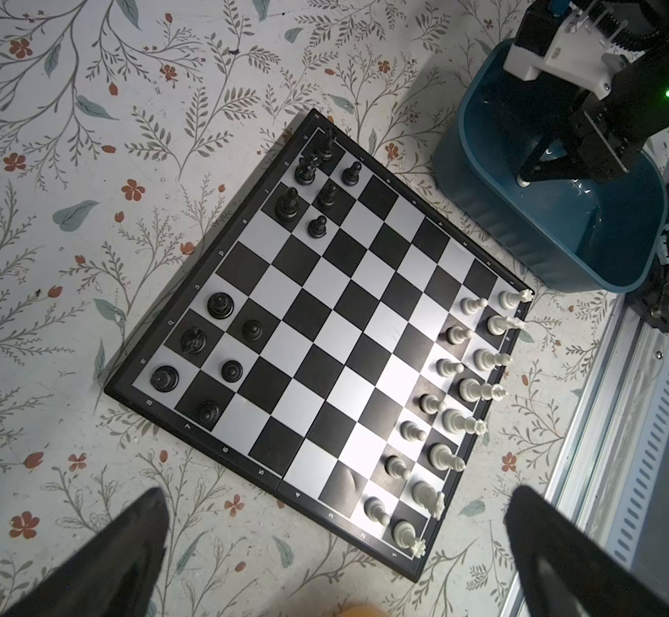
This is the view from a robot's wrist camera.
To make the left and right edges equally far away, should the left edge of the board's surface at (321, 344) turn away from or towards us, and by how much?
Turn it 14 deg away from us
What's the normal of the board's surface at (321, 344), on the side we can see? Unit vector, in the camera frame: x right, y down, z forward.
[0.27, -0.15, -0.95]
